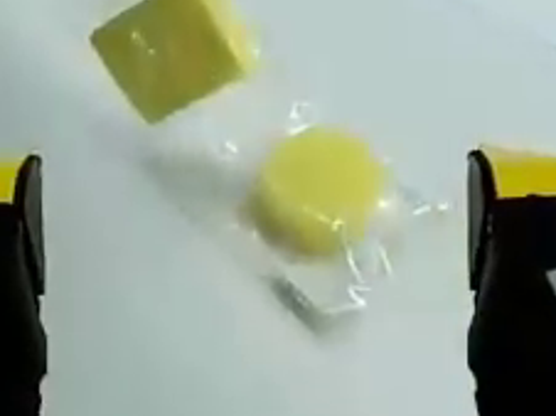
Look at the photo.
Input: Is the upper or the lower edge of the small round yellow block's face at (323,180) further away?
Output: Upper.
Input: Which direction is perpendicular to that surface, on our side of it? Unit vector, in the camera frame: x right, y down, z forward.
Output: [-0.05, -0.49, -0.87]
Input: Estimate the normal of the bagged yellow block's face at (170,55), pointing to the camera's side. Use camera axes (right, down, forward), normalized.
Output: [-0.23, 0.67, -0.71]
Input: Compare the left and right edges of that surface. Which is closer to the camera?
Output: Right.
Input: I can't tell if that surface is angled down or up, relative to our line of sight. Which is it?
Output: Down.
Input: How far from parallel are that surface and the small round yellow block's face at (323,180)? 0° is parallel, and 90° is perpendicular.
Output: 72°.
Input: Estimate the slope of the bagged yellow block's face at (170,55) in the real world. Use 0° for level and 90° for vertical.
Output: 76°.
